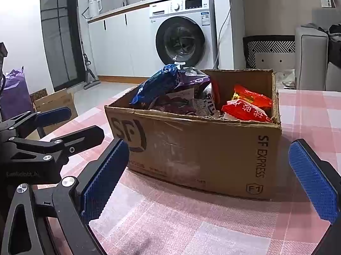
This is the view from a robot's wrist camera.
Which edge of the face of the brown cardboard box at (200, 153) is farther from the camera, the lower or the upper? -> The lower edge.
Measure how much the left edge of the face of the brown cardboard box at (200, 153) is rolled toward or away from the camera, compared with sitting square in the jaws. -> Away from the camera by 18°.
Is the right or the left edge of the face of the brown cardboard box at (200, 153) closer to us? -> The right edge.
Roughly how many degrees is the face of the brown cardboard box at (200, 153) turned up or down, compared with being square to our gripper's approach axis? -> Down by 8°.
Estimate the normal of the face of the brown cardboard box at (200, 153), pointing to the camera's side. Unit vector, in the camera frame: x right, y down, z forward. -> [-0.47, 0.53, -0.71]
